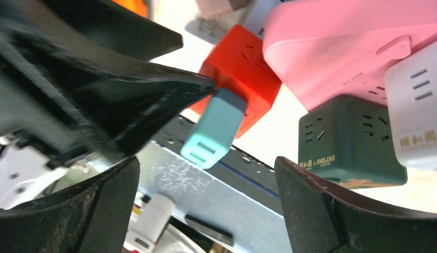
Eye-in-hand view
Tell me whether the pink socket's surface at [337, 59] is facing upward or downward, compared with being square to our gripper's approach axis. Down
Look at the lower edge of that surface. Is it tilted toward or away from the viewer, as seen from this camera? Away
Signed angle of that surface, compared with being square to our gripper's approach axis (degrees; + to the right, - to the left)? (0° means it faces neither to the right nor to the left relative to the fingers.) -13
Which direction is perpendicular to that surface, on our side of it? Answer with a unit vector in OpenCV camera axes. [-0.21, 0.91, -0.35]
